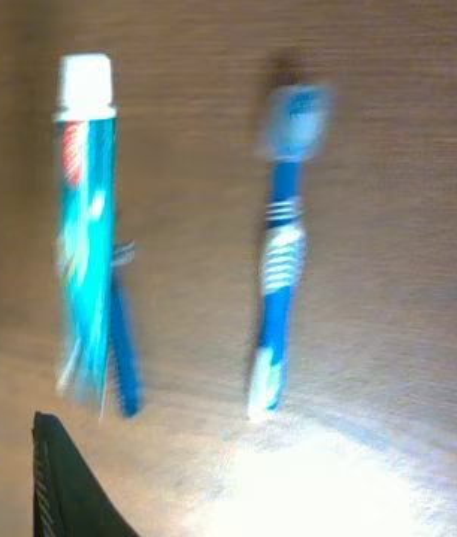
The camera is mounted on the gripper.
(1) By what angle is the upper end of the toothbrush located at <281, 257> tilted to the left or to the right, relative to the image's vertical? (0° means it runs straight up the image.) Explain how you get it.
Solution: Ends: upper <298, 85>; lower <264, 422>
Result: 6° to the right
